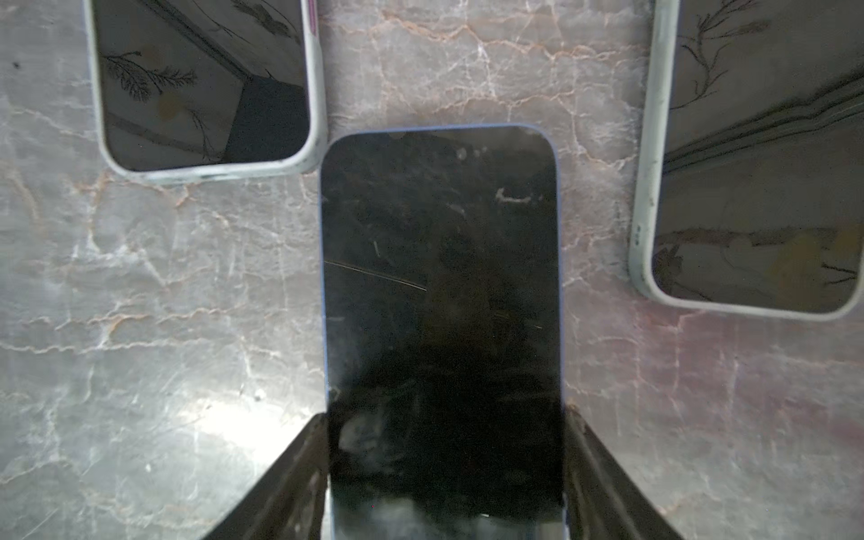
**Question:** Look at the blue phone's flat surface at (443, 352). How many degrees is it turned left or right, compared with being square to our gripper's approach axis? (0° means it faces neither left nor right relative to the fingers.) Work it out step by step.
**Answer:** Normal (right, down, forward): x=-0.07, y=0.02, z=-1.00
Fingers: x=0.02, y=-0.48, z=0.88
Result: 3 degrees left

